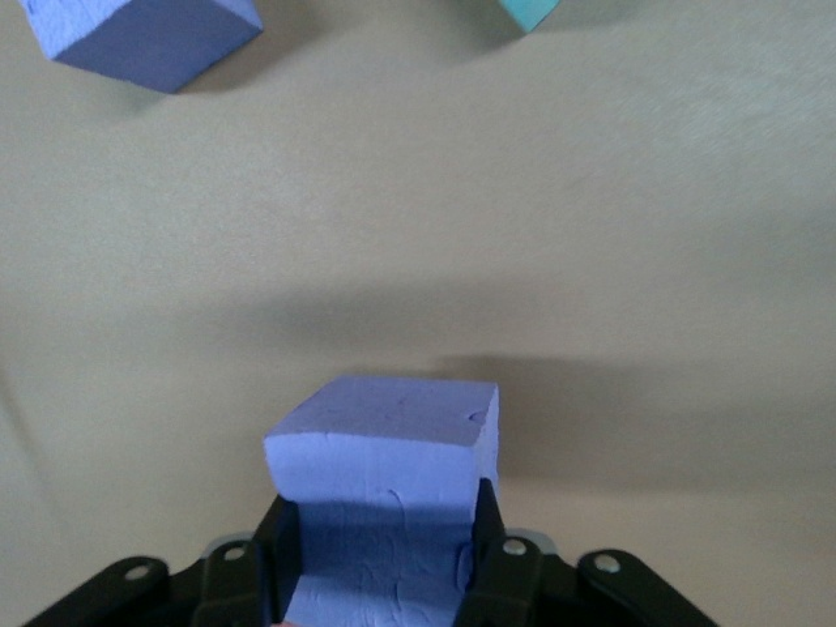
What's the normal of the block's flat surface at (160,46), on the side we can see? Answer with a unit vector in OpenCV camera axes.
x=0.41, y=0.91, z=0.09

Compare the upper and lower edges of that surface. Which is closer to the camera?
upper

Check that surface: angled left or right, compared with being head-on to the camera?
right

